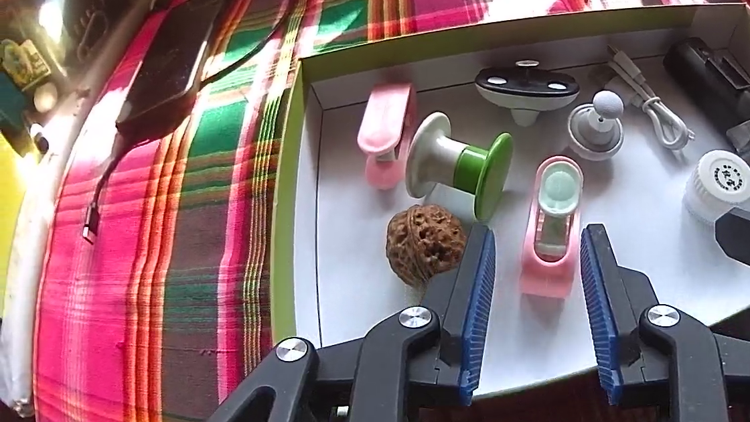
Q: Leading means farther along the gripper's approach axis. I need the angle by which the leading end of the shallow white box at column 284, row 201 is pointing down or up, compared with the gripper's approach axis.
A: 36 deg up
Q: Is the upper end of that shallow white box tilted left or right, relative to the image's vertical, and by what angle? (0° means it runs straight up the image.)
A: 4 deg right
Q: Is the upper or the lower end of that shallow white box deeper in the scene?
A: The upper end
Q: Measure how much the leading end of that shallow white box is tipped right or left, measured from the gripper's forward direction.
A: 19 deg left
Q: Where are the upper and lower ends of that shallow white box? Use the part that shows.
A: column 304, row 62 and column 284, row 341
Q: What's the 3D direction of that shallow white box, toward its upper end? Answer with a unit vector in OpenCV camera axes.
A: [-0.05, -0.86, 0.51]
